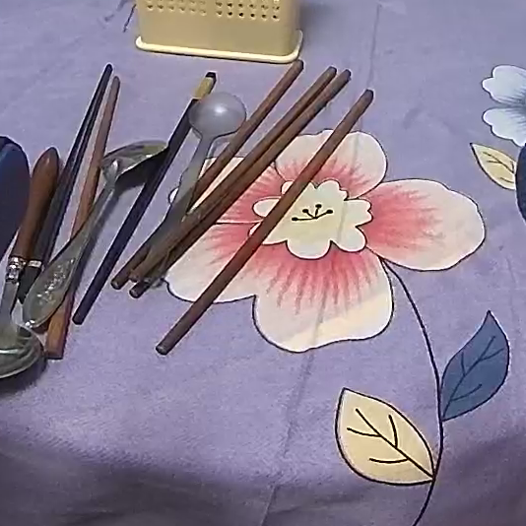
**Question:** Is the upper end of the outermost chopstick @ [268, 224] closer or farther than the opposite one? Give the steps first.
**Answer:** Ends: upper [371, 89]; lower [158, 352]
Axis, lower to upper (right, down, forward): [0.47, -0.64, 0.61]
Result: farther

